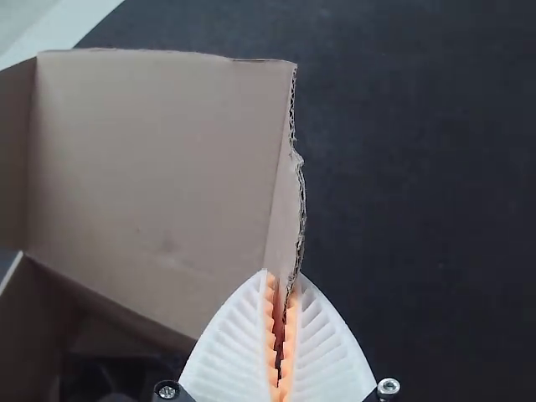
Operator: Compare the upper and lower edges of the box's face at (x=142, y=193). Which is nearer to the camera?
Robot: upper
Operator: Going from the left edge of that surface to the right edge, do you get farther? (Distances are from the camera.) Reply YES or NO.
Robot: NO
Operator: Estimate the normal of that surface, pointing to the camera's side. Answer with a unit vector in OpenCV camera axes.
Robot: [-0.37, 0.14, -0.92]
